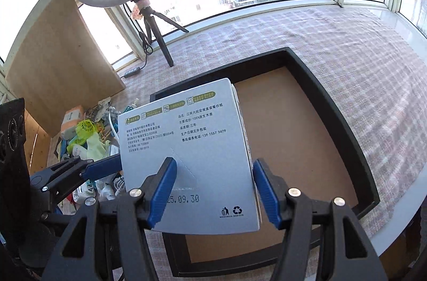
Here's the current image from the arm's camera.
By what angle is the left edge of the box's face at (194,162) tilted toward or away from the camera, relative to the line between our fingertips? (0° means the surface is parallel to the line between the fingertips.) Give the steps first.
Normal (right, down, forward): x=-0.24, y=-0.08, z=-0.97
Line between the fingertips: x=1.00, y=0.00, z=0.00
Result: 14° away
